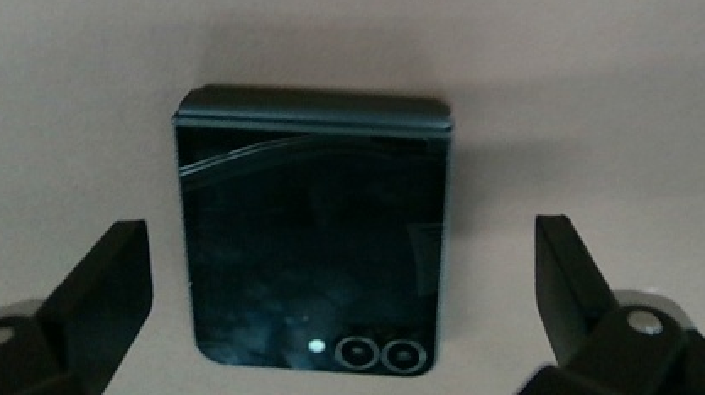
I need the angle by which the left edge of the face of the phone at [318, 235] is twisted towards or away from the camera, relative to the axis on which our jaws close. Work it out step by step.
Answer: Normal (right, down, forward): (-0.11, 0.56, -0.82)
Line between the fingertips: (1.00, -0.01, -0.05)
Result: away from the camera by 4°
